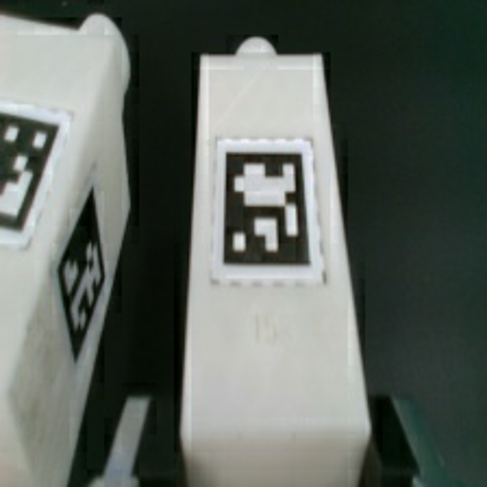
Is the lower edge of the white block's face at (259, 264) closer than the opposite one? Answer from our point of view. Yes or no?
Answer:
yes
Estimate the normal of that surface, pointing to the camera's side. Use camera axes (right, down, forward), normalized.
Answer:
x=-0.02, y=-0.58, z=-0.81
